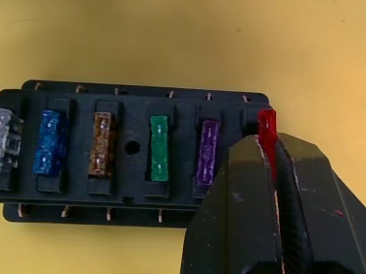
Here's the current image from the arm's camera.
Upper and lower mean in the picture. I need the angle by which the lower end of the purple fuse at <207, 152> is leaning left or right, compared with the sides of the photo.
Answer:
left by 7 deg
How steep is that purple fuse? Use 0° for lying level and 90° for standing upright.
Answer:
1 deg
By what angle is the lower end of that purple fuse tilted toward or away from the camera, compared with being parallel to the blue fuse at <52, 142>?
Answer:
away by 3 deg
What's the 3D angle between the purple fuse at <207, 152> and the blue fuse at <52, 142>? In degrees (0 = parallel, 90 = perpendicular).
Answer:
5 deg
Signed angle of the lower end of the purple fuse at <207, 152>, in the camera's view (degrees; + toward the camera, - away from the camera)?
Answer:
4
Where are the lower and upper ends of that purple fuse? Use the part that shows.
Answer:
<203, 185> and <211, 120>
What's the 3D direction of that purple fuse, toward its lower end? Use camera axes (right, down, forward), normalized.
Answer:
x=-0.12, y=0.99, z=-0.11
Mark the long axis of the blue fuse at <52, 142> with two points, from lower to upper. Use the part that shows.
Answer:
<48, 175> and <56, 111>
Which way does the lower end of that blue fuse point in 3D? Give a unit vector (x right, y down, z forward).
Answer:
x=-0.05, y=0.98, z=-0.17
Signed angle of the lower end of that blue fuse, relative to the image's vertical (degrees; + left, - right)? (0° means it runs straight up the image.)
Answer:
7
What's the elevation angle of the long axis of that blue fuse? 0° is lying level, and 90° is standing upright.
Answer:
2 deg
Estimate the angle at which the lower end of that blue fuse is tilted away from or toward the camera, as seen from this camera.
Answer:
toward by 8 deg
